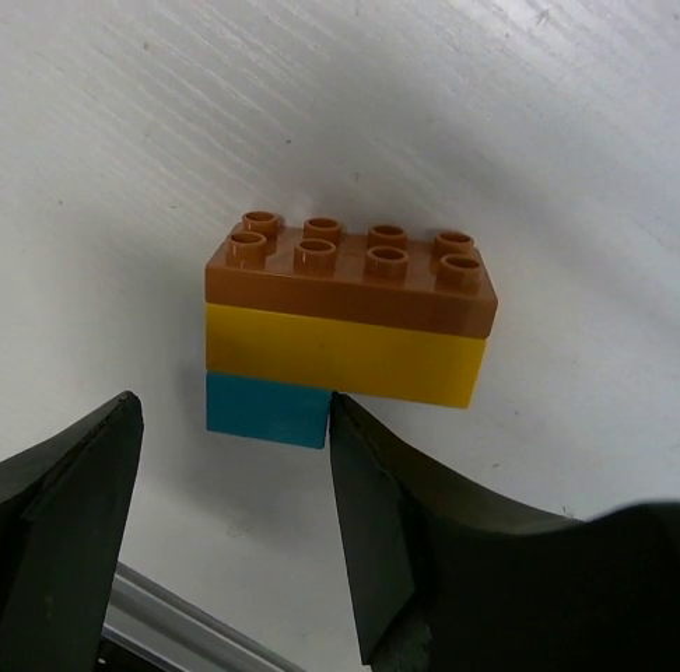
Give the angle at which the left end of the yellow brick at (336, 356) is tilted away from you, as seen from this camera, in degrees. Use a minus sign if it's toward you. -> 0
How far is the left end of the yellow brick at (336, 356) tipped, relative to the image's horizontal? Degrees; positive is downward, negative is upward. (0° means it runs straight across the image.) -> -8
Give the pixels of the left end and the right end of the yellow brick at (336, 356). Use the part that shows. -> (201, 337) and (480, 377)
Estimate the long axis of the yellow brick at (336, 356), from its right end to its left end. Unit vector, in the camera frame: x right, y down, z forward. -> [-0.99, -0.14, 0.01]
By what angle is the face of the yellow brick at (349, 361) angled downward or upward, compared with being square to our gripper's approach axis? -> Up by 21 degrees.
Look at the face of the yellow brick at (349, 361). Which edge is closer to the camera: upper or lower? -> Upper.
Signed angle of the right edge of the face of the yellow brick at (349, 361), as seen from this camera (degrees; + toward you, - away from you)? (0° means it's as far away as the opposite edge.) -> 4
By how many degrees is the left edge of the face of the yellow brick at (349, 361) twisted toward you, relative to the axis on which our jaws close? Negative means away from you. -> -11
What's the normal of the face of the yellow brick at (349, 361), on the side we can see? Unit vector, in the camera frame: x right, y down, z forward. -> [-0.07, 0.47, -0.88]
